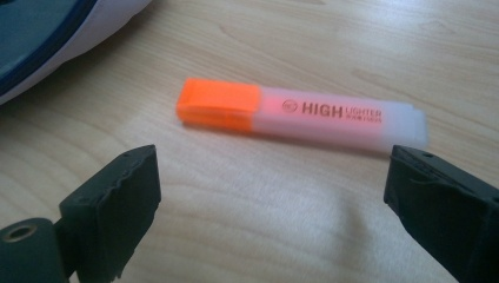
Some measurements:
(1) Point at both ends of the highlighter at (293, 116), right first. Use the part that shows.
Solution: (427, 134) and (177, 99)
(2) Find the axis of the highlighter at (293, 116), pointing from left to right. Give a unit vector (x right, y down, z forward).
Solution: x=0.98, y=0.15, z=-0.15
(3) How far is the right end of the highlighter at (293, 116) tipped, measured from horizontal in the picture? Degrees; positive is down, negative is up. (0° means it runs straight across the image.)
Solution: 8
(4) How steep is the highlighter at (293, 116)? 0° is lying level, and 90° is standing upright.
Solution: 1°.
